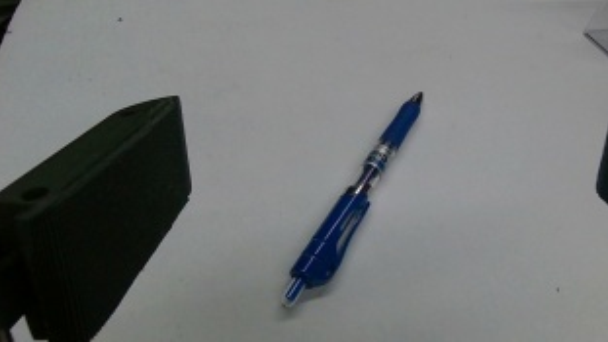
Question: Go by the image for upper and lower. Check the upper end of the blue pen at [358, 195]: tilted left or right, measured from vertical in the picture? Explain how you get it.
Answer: Ends: upper [420, 92]; lower [289, 309]
Result: right

